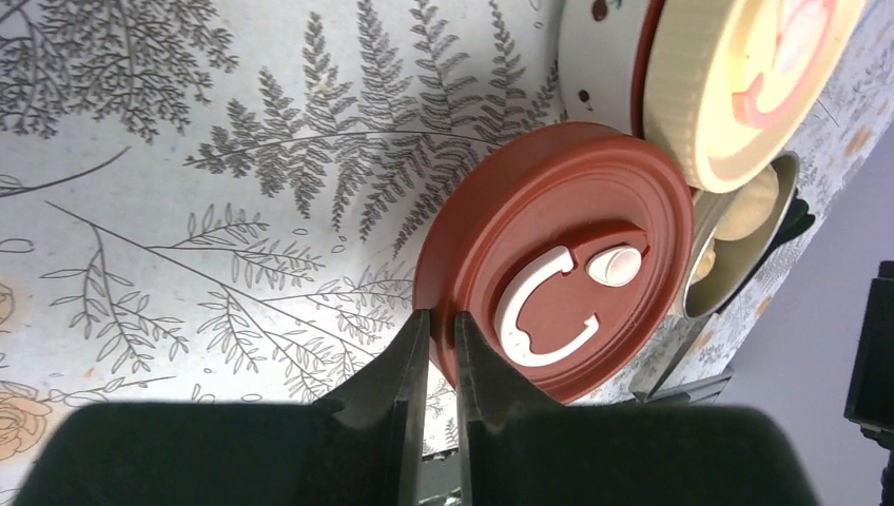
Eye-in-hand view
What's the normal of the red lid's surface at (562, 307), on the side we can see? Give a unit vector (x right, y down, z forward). (0.44, 0.46, -0.77)
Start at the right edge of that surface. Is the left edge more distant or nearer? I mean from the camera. Nearer
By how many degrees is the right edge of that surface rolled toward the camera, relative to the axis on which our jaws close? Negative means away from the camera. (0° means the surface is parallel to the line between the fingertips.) -26
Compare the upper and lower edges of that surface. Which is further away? The lower edge
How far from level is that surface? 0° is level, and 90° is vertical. 10°
